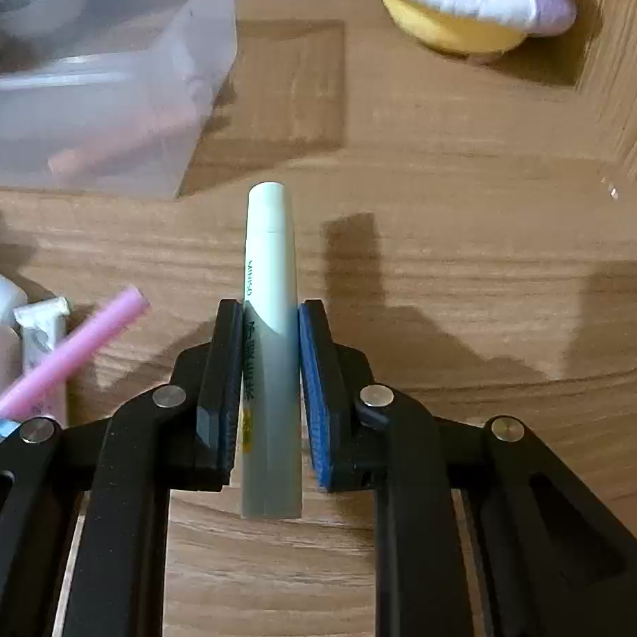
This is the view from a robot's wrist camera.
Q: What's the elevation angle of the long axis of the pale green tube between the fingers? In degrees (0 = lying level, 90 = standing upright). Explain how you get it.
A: Ends: upper (x=268, y=182); lower (x=272, y=518)
Axis, lower to upper (right, down, forward): x=-0.07, y=-0.91, z=0.41
Up: x=0.01, y=-0.47, z=-0.88
Result: 3°.
